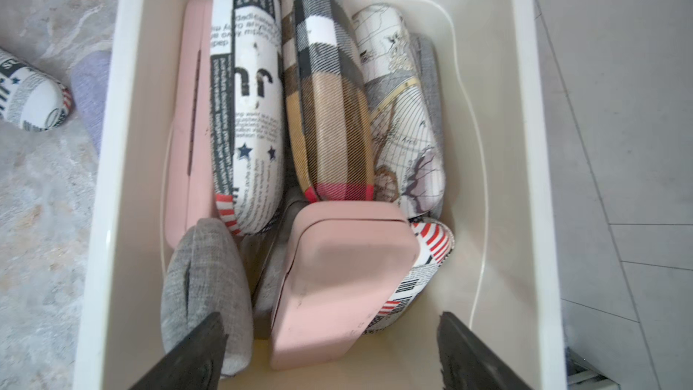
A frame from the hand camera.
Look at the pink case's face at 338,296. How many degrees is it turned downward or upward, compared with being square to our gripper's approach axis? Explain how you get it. Normal (right, down, forward): (0.24, 0.60, -0.77)
Fingers: (-0.06, -0.49, 0.87)
Result: 8° down.
